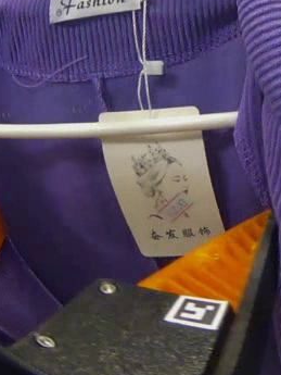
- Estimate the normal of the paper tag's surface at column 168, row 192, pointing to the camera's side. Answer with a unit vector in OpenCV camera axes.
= [-0.20, 0.40, -0.90]
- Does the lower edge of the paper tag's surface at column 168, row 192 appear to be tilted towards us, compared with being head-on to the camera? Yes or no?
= no
